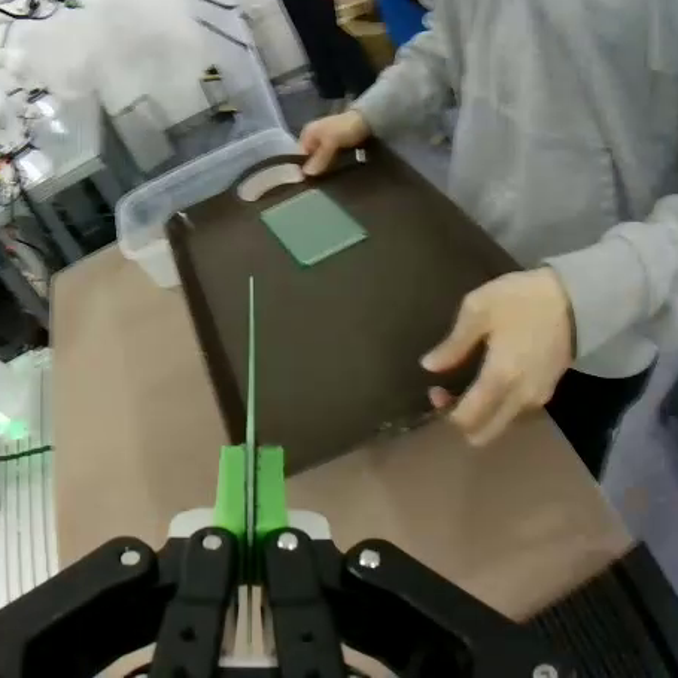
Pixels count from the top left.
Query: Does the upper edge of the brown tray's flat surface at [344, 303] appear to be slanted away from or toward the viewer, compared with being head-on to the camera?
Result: Away
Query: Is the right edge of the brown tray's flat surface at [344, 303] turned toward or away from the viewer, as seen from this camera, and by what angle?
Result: Toward by 14°
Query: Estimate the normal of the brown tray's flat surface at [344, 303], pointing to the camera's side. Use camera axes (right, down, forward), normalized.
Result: [-0.19, -0.60, -0.78]
